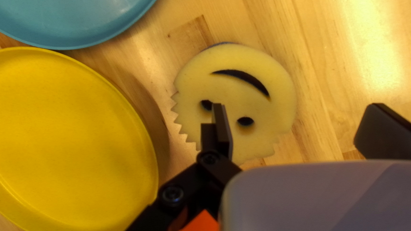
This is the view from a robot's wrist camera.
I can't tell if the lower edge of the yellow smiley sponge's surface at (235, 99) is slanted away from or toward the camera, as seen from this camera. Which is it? Away from the camera
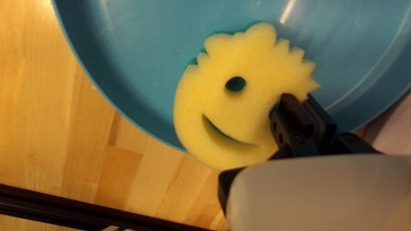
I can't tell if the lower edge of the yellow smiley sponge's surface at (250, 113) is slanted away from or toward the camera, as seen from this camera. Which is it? Away from the camera
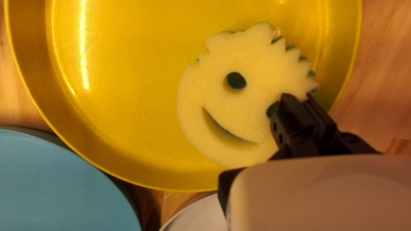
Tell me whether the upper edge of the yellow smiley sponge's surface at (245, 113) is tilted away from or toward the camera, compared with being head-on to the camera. Toward the camera
